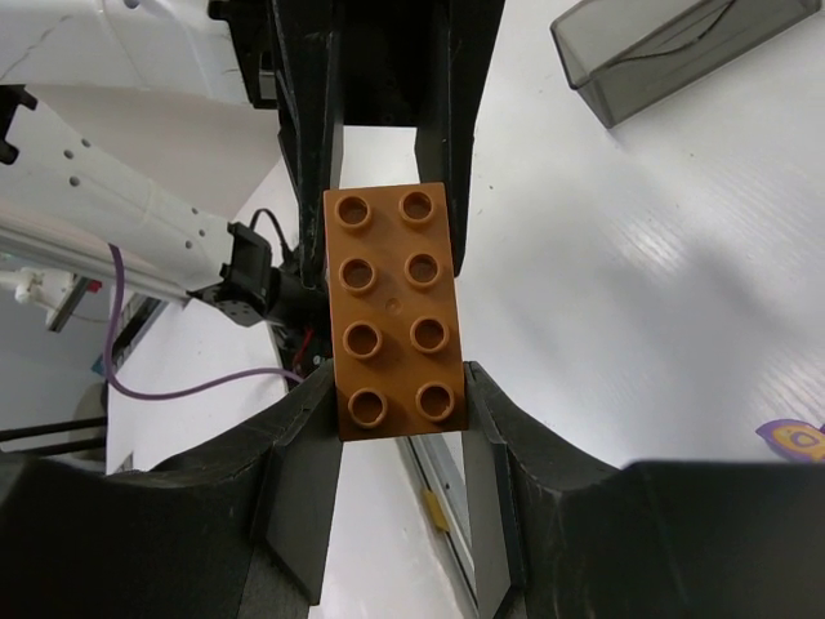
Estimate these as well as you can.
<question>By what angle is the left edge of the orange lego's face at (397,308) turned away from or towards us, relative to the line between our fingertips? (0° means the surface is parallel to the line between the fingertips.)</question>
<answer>3 degrees towards.</answer>
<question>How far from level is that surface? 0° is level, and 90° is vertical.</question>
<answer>44 degrees.</answer>
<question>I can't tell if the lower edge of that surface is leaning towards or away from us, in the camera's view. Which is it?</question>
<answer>Towards.</answer>
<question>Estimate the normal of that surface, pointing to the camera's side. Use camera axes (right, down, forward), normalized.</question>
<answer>[0.02, -0.16, -0.99]</answer>
